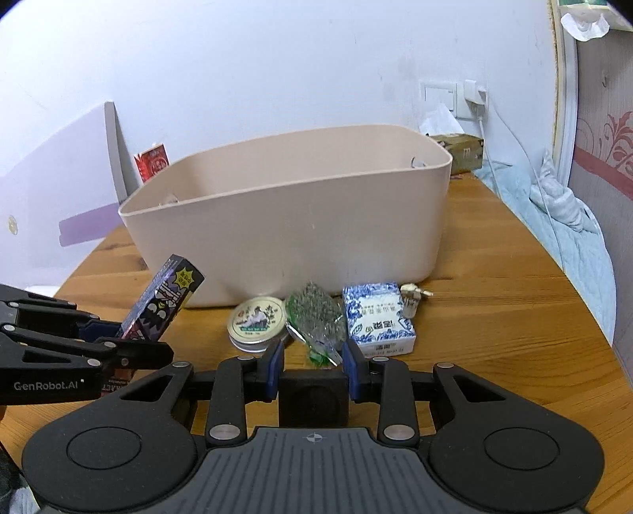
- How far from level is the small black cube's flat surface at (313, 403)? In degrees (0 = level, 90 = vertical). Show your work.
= Normal (right, down, forward): x=0.07, y=-0.07, z=-0.99
Up: x=-0.13, y=-0.82, z=-0.56
Result: 53 degrees
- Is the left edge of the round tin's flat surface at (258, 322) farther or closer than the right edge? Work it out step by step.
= Normal (right, down, forward): x=-0.16, y=-0.78, z=-0.61
Result: farther
